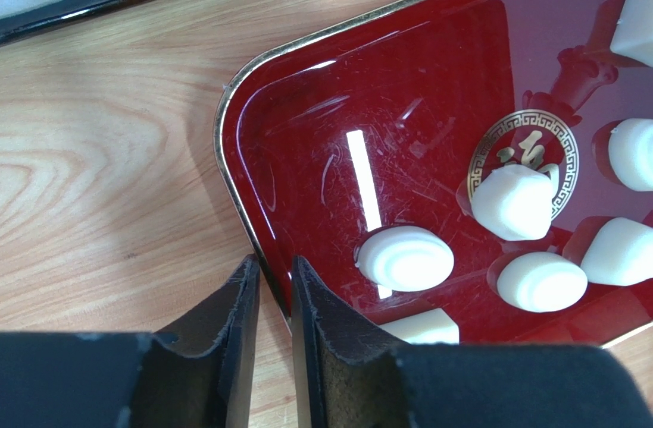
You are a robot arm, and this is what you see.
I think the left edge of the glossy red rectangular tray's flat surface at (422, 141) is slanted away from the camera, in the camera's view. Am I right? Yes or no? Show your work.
Normal (right, down, forward): x=0.29, y=0.21, z=-0.94
Result: no
